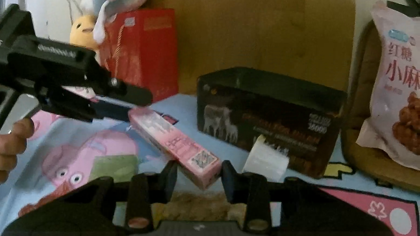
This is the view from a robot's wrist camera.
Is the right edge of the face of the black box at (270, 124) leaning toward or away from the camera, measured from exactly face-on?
Toward.
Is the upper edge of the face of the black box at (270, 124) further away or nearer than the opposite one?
Nearer.
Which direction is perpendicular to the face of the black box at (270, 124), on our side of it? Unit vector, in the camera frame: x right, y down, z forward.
[-0.62, 0.31, -0.72]
